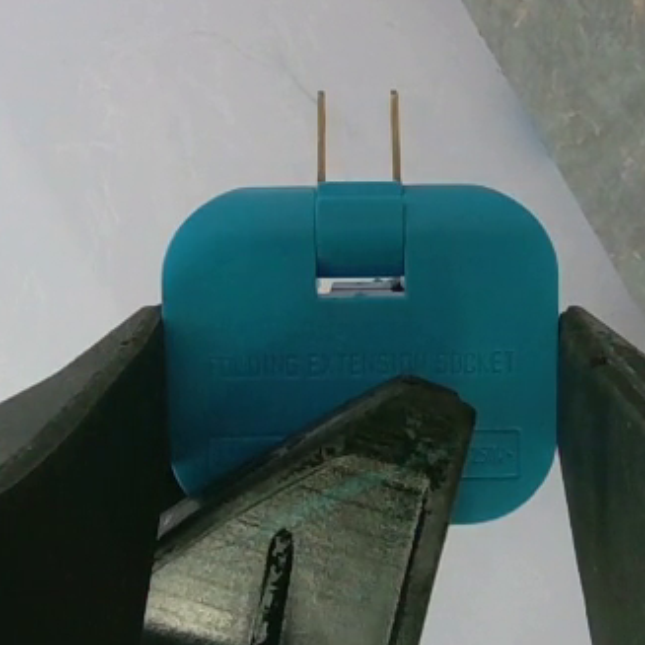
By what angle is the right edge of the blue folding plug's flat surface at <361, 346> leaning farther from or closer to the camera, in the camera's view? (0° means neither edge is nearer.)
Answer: 0°
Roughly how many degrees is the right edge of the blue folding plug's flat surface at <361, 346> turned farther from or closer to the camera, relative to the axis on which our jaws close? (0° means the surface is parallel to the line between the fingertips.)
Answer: 1° farther
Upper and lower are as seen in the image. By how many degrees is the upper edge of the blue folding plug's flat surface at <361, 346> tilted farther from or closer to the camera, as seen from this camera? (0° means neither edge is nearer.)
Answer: 11° closer
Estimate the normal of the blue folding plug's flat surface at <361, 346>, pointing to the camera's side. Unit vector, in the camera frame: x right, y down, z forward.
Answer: [-0.05, 0.17, -0.98]
